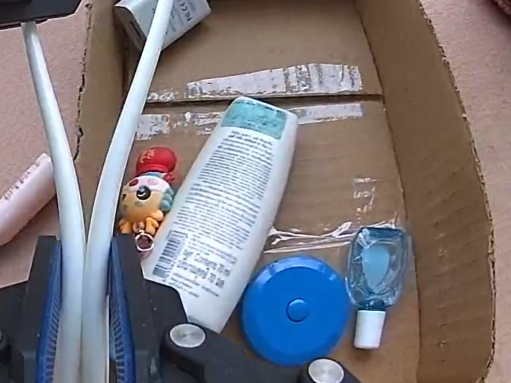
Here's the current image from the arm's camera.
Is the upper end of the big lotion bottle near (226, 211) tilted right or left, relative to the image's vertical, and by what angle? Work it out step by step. Ends: upper (268, 104); lower (177, 315)
Result: 23 deg right
